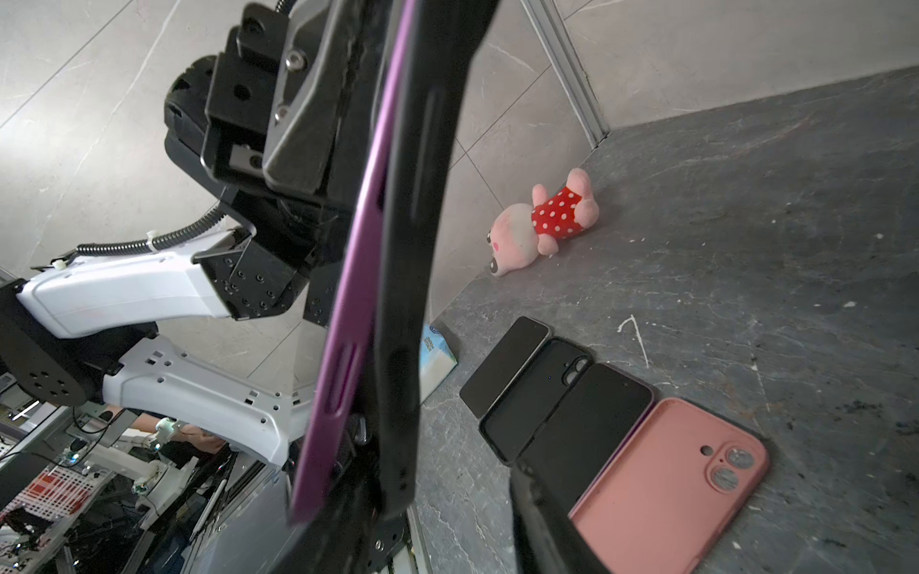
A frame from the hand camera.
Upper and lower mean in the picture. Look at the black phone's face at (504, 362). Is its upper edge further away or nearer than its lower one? Further away.
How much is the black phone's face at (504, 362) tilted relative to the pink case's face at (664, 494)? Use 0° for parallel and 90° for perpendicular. 1 deg.
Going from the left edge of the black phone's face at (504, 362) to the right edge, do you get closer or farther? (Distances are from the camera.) Closer.
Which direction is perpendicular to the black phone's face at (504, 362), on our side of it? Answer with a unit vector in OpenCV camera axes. x=-0.62, y=-0.65, z=-0.43
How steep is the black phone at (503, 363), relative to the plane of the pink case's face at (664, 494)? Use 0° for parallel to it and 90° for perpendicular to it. 0 deg.
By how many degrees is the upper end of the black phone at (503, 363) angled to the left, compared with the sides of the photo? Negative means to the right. -39
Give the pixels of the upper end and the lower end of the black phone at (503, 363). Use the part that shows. (539, 319) and (467, 408)
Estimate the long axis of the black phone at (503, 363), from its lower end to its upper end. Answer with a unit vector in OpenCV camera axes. x=0.66, y=-0.73, z=0.15
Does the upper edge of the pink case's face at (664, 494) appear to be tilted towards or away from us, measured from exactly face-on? Away from us.
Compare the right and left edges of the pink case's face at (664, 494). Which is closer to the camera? The right edge.
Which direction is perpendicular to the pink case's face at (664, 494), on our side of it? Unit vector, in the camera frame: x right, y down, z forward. x=-0.63, y=-0.66, z=-0.42
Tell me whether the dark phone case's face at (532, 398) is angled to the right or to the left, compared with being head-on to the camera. To the left.
